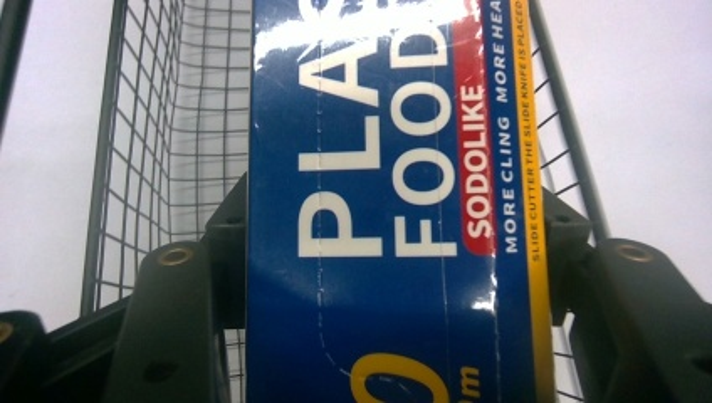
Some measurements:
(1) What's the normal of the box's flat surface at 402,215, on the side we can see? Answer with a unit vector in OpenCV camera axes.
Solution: x=-0.09, y=-0.12, z=-0.99
